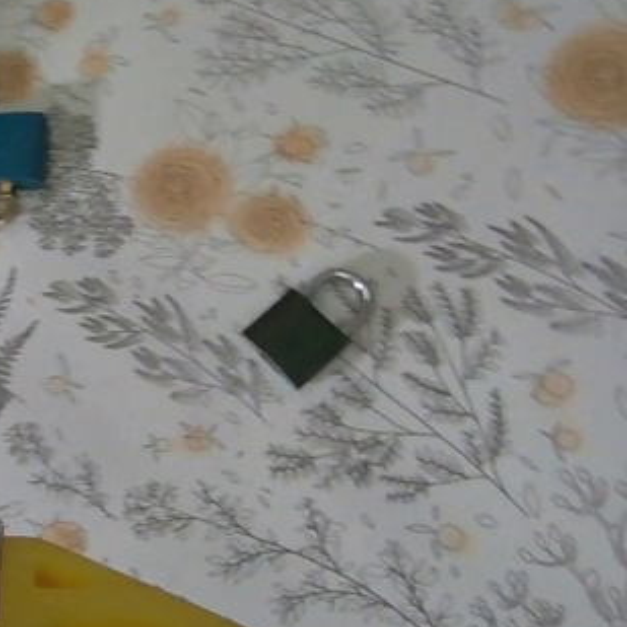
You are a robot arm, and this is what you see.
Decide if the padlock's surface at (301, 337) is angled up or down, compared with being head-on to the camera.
up

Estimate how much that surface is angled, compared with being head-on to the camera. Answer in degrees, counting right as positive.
3

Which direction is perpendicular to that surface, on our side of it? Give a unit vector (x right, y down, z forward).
x=0.06, y=-0.24, z=-0.97

